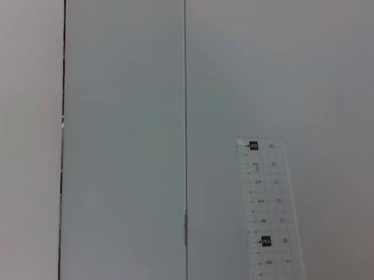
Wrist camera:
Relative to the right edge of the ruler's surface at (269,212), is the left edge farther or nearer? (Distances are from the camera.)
Farther
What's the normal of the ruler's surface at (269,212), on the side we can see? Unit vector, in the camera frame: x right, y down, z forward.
(-0.70, -0.05, -0.72)
